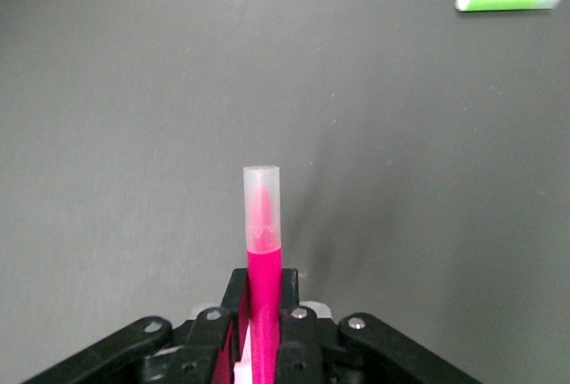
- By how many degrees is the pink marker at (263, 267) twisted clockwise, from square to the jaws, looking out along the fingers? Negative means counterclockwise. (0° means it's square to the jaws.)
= 1
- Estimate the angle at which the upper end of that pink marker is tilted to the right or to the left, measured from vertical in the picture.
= 0°
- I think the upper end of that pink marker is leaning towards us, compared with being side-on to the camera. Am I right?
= yes
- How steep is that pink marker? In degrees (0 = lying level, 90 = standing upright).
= 12°
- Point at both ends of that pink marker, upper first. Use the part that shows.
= (263, 166) and (264, 383)
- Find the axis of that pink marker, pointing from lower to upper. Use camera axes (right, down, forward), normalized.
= [0.00, -0.99, -0.11]
